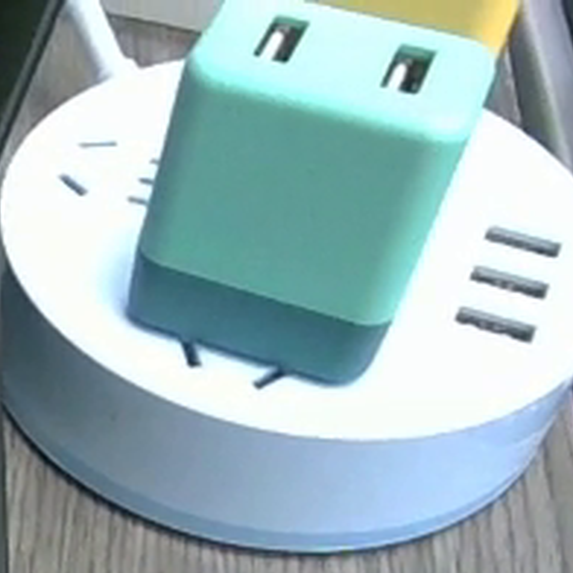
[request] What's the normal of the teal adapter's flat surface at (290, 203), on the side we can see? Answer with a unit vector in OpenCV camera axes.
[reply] [-0.15, 0.50, -0.85]
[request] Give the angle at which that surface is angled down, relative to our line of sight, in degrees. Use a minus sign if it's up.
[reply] 27
